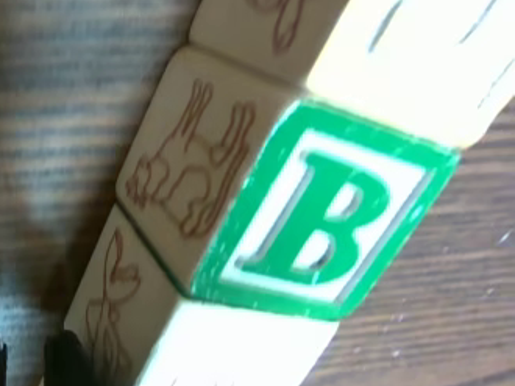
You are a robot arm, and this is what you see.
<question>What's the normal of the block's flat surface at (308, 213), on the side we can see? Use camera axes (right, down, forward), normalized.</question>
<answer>[0.51, 0.45, -0.74]</answer>
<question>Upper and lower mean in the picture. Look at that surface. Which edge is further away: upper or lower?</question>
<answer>the lower edge</answer>
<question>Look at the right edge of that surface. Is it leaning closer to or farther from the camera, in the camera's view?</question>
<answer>farther from the camera</answer>
